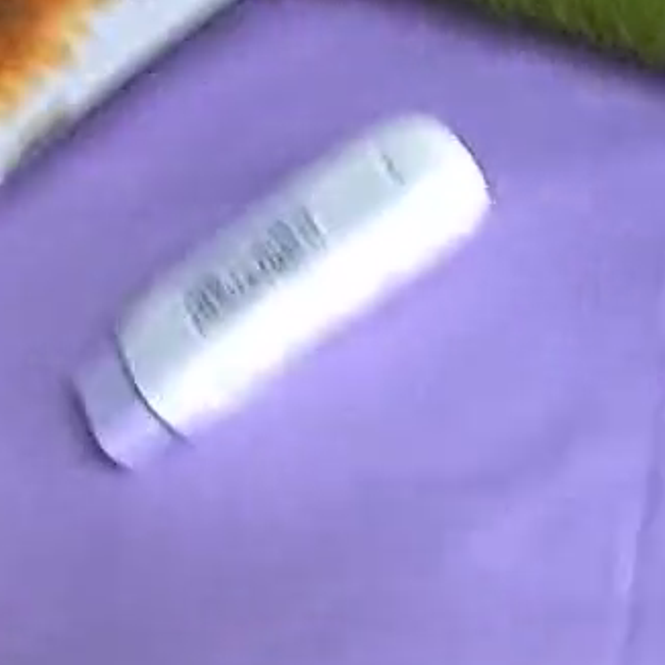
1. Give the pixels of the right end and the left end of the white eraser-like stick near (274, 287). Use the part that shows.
(465, 144) and (93, 441)
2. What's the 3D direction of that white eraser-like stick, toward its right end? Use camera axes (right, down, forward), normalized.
x=0.79, y=-0.61, z=-0.09
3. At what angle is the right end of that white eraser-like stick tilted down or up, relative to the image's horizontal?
Up by 39°.
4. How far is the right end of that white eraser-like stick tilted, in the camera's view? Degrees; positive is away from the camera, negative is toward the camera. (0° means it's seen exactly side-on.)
-6
